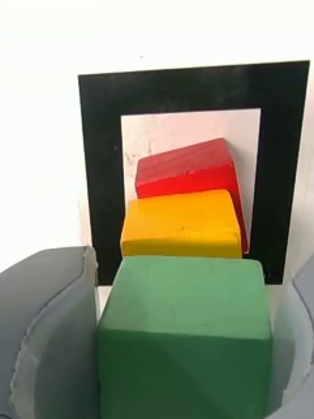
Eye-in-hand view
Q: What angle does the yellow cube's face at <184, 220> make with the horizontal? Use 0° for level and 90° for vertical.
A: 87 degrees.
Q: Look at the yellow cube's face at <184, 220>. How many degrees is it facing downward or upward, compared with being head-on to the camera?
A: Up by 65 degrees.
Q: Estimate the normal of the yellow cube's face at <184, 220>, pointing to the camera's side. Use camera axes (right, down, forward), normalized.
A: (-0.11, -0.91, -0.40)
